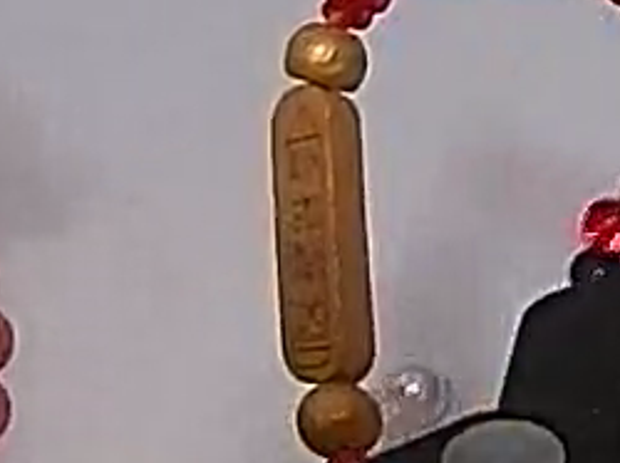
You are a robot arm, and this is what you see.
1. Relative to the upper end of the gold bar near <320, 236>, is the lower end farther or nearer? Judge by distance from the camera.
nearer
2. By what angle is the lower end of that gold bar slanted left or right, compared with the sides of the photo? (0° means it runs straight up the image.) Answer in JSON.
{"direction": "right", "degrees": 3}
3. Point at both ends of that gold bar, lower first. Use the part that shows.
<329, 387> and <315, 85>
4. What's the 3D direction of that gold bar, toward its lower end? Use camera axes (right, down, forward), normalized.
x=0.02, y=0.99, z=-0.17
